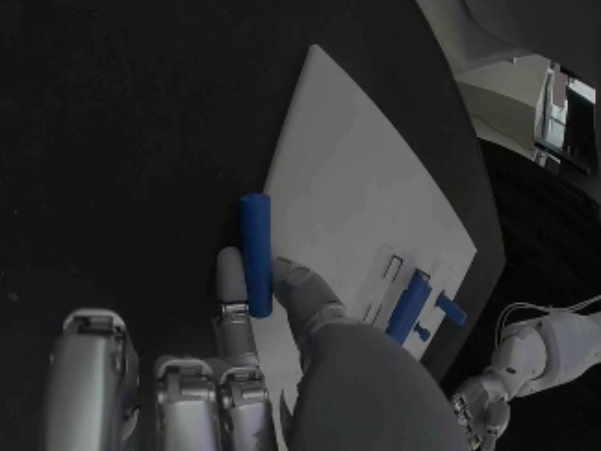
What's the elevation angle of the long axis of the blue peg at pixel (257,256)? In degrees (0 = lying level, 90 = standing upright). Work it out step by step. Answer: Ends: upper (253,193); lower (262,318)
Axis, lower to upper (right, down, forward): [0.00, -0.95, -0.31]
Up: [0.56, 0.32, -0.77]
Result: 4°
